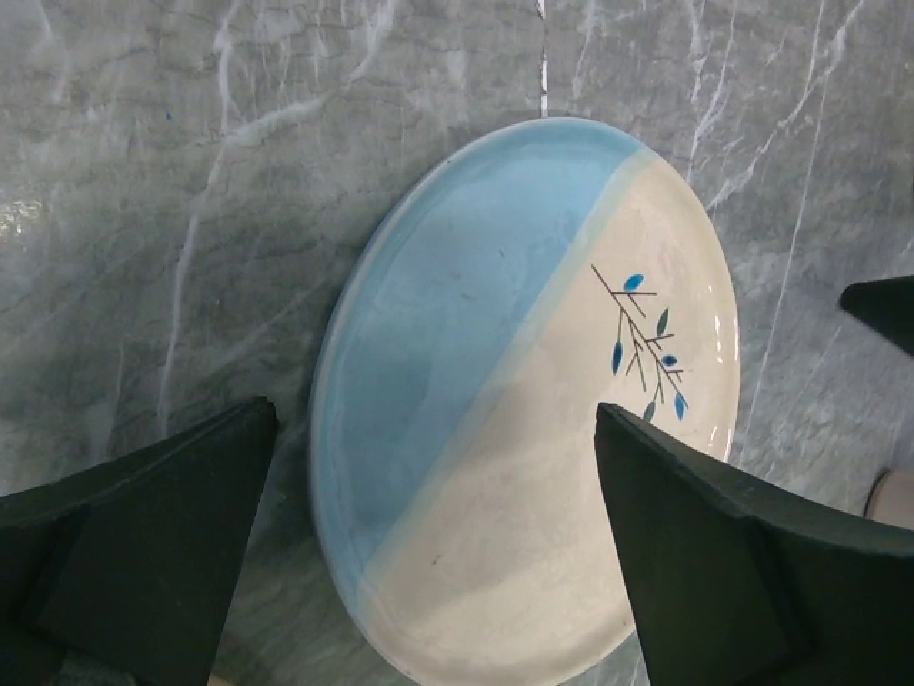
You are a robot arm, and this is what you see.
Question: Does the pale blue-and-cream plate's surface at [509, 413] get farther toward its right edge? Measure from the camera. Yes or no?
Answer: Yes

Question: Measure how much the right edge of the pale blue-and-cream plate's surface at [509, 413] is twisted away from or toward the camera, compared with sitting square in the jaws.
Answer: 34° away

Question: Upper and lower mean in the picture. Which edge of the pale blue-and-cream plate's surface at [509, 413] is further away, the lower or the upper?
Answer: Lower

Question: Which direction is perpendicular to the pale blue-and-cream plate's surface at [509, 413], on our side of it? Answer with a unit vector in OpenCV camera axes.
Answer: x=0.56, y=0.11, z=-0.82

